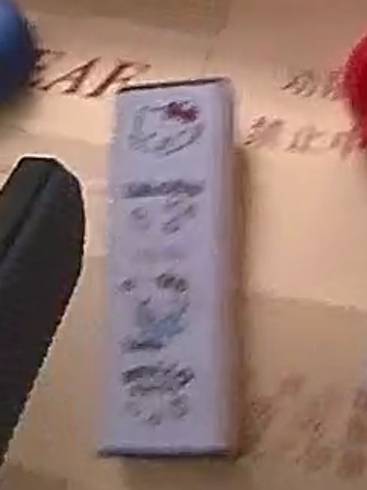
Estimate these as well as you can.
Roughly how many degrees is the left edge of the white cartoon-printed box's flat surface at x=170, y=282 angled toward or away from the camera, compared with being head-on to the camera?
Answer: away by 21 deg
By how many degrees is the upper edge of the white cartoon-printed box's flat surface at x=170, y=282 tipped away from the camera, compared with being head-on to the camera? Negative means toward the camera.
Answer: 16
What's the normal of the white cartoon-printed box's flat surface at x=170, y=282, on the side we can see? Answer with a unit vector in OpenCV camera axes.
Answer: x=-0.33, y=-0.30, z=-0.89
